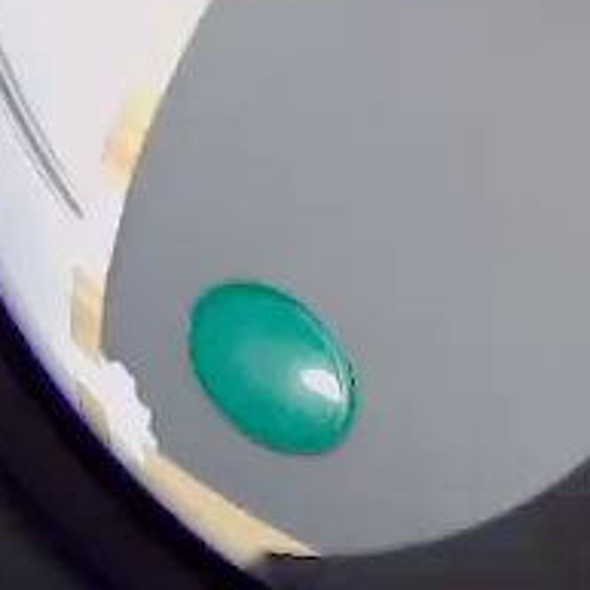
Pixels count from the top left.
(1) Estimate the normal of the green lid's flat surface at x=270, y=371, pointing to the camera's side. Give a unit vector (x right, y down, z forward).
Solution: (-0.33, -0.44, -0.83)
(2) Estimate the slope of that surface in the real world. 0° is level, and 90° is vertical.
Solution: 1 deg
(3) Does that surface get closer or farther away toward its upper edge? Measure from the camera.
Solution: farther away
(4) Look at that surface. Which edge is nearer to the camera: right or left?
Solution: the right edge
